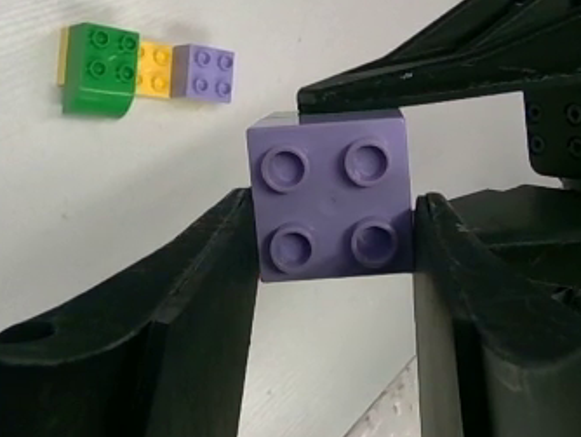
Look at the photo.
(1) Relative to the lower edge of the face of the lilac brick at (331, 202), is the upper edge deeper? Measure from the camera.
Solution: No
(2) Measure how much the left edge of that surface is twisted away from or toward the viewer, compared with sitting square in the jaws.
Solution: 5 deg toward
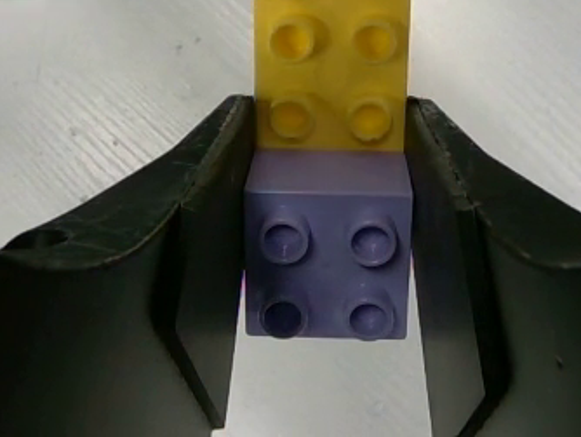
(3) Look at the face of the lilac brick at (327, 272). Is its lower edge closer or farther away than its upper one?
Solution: Farther away
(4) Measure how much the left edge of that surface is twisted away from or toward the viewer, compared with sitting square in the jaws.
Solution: 0 deg
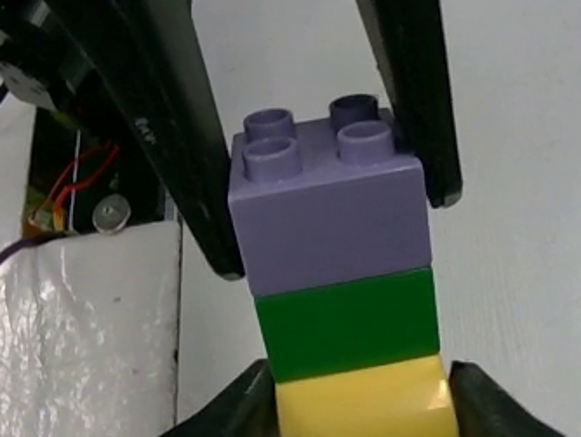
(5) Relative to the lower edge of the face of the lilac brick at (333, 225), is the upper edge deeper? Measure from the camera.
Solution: No
